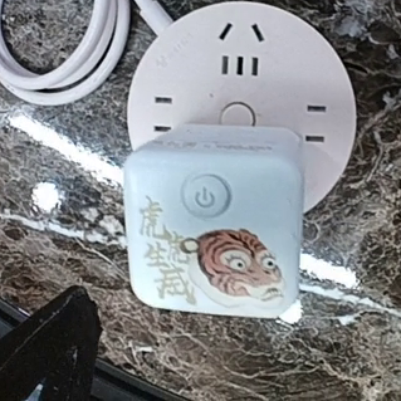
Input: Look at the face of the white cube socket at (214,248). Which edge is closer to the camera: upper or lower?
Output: Upper
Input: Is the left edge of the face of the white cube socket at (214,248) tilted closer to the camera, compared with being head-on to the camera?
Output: No
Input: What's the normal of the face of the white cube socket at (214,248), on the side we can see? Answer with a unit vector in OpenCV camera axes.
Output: x=-0.21, y=0.30, z=-0.93
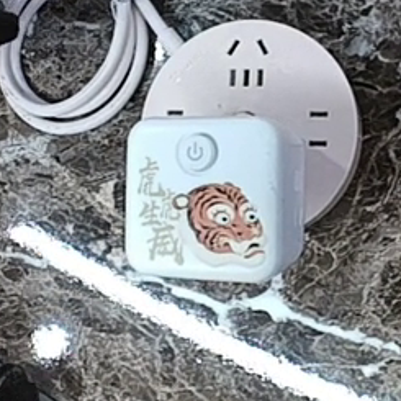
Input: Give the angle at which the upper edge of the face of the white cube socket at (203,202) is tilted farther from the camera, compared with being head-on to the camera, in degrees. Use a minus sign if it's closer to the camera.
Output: -1
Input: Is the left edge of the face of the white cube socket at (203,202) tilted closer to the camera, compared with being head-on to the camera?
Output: No
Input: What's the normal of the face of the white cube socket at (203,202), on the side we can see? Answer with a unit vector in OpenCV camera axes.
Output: x=-0.31, y=0.01, z=-0.95
